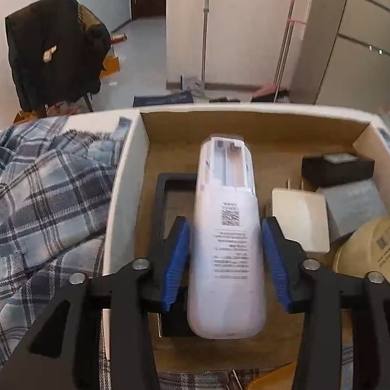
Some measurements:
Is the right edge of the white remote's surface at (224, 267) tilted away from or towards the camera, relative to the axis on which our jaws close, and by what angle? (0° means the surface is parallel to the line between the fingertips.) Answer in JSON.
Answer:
{"direction": "away", "degrees": 7}
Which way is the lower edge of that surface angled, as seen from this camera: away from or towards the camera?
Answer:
Towards.
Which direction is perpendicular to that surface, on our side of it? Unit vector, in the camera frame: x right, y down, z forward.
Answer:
(0.01, -0.54, -0.84)
